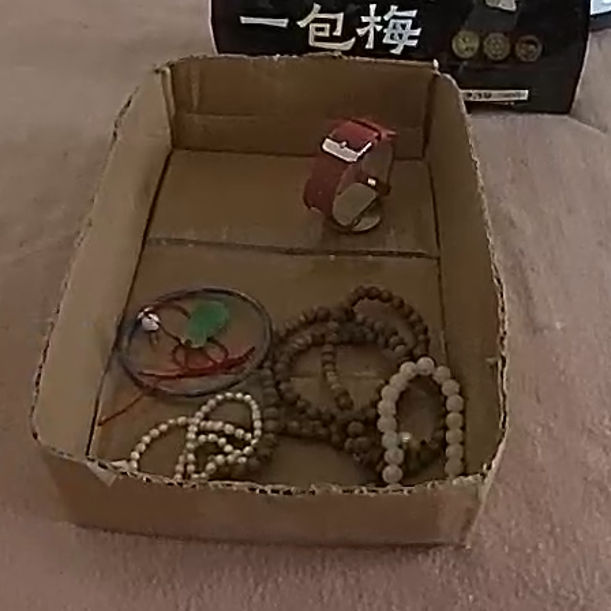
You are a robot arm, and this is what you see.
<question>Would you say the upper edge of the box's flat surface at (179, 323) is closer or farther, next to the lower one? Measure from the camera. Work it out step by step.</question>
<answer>Normal (right, down, forward): (-0.01, -0.66, -0.75)
Result: Farther.</answer>
